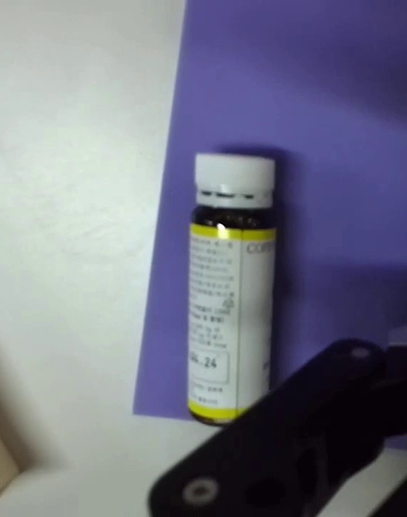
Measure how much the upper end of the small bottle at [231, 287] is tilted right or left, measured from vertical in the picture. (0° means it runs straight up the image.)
2 degrees right
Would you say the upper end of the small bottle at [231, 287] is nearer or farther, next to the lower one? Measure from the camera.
nearer
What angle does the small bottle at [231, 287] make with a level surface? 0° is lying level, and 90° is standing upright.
4 degrees
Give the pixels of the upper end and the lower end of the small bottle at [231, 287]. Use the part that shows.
[236, 154] and [227, 424]
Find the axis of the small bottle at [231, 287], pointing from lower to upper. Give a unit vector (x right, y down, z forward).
x=0.02, y=-0.99, z=-0.16
